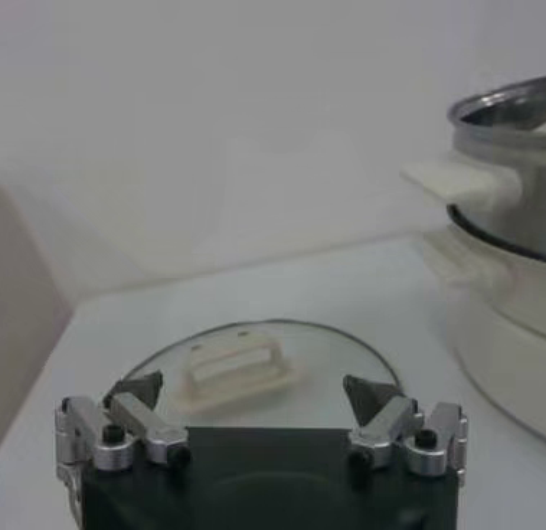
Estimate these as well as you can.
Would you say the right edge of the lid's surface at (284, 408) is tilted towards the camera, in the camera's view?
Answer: Yes
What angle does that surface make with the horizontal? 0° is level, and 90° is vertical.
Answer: 1°
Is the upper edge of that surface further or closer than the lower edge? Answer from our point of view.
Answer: Further
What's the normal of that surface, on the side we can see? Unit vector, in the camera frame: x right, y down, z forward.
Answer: (-0.13, -0.89, -0.44)
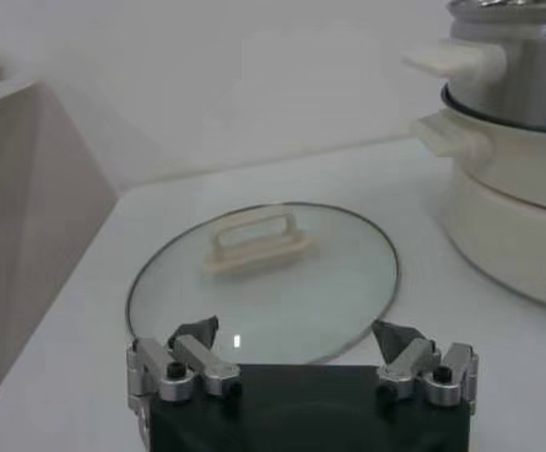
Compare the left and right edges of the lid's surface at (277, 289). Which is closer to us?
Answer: Right
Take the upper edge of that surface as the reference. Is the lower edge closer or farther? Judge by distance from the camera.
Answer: Closer
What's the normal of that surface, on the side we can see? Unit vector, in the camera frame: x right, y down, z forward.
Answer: (-0.16, -0.83, -0.53)
